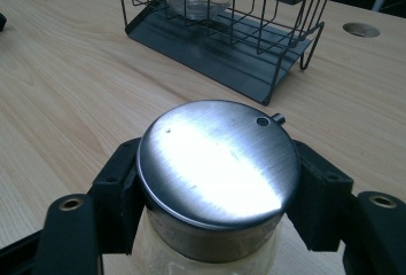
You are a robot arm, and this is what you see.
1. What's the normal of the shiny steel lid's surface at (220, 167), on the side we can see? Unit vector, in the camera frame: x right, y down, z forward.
(0.06, -0.65, -0.76)
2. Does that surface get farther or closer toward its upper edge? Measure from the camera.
Farther
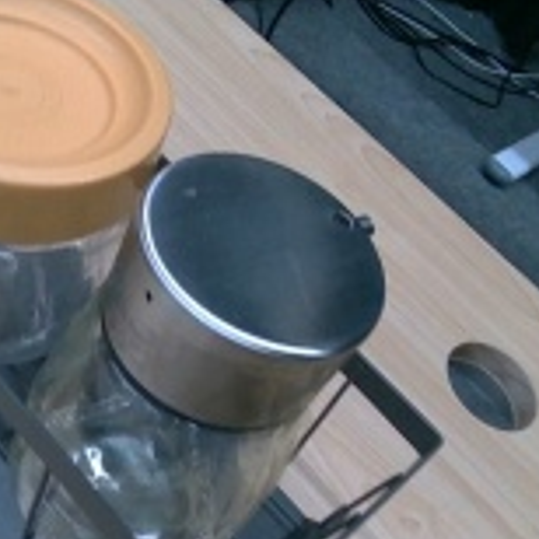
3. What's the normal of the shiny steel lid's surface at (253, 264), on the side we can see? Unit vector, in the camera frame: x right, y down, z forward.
(0.41, -0.61, -0.68)
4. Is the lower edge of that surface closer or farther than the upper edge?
Closer
